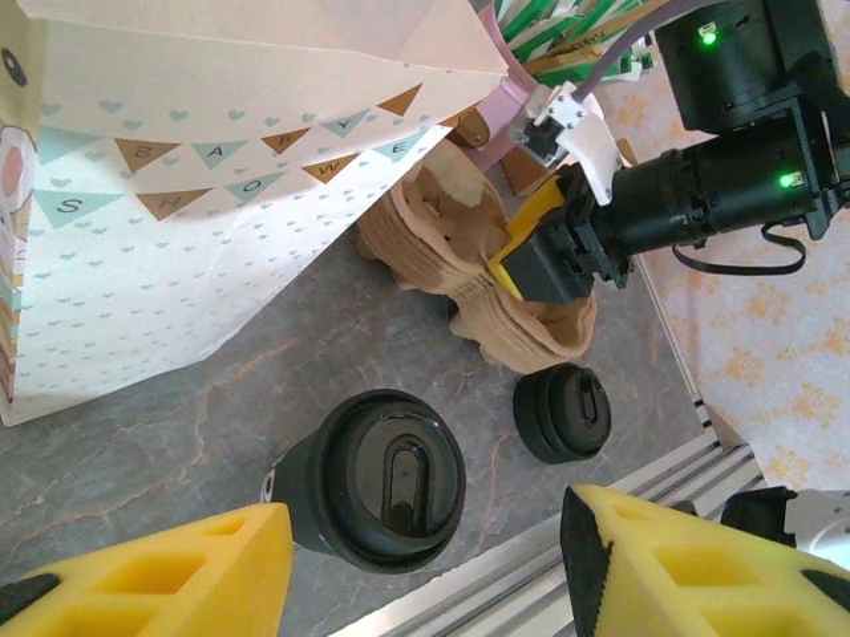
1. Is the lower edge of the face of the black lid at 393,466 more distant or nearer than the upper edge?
Nearer.
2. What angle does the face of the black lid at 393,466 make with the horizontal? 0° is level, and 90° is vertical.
3 deg.
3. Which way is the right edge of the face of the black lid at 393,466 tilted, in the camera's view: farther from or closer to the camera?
Farther.
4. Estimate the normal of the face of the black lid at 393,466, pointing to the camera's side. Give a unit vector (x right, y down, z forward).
x=0.63, y=-0.35, z=-0.70
